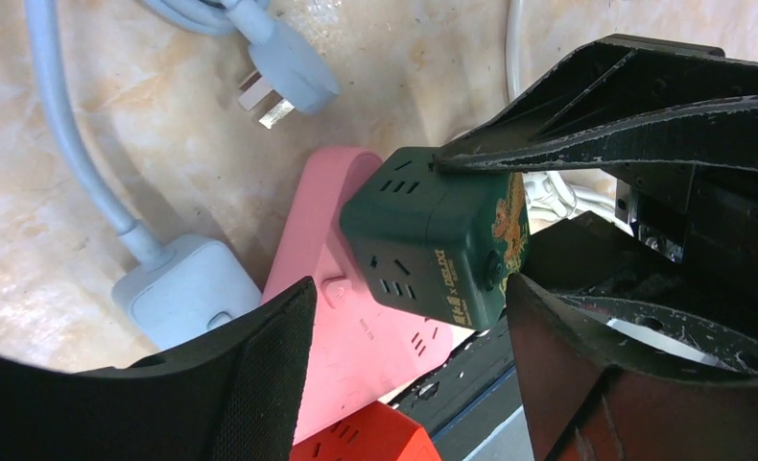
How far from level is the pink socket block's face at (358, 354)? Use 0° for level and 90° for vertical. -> 16 degrees
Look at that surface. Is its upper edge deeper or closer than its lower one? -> Closer
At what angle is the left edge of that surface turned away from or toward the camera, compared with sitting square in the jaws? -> 48 degrees toward the camera
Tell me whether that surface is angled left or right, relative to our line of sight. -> Right
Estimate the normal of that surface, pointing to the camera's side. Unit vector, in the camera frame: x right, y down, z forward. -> [0.69, 0.29, -0.66]
